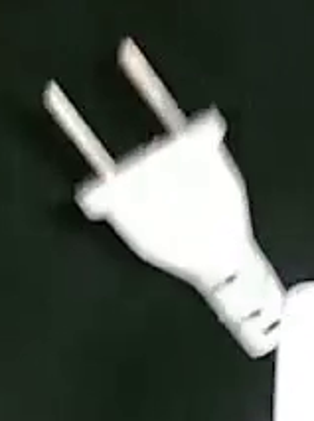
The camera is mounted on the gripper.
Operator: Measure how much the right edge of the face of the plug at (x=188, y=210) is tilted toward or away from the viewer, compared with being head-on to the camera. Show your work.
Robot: Normal (right, down, forward): [-0.03, 0.36, -0.93]
Result: 0°
